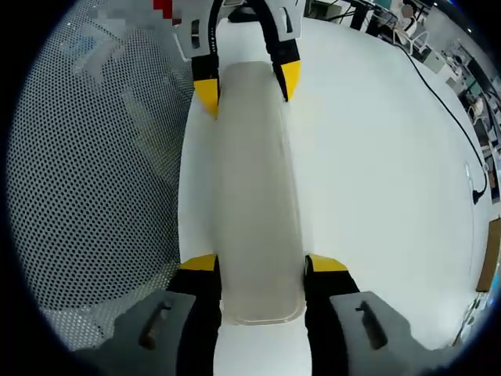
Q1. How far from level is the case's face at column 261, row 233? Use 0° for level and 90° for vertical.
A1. 2 deg

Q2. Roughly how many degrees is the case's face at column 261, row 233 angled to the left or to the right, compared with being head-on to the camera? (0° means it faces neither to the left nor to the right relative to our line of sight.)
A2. left by 1 deg

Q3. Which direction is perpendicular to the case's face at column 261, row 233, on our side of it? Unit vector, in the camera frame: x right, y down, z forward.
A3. (-0.09, -0.27, -0.96)

